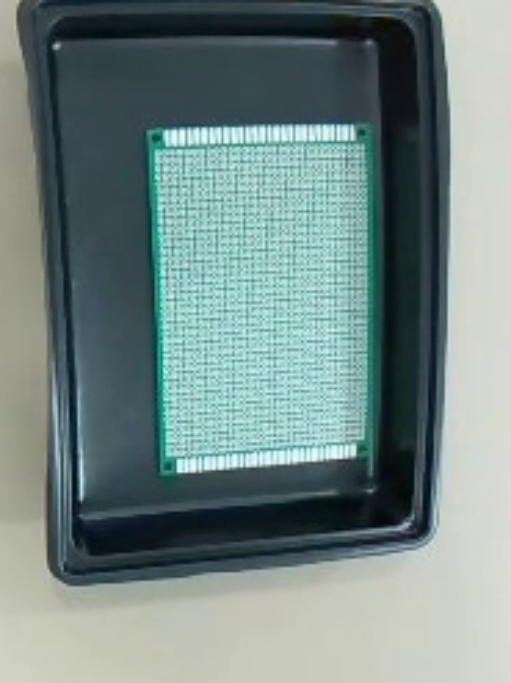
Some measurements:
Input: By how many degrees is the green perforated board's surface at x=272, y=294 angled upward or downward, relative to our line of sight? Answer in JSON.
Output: {"direction": "down", "degrees": 10}
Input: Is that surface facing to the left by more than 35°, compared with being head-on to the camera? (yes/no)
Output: no
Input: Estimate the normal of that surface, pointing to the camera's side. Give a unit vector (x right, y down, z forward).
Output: x=0.30, y=0.20, z=-0.93
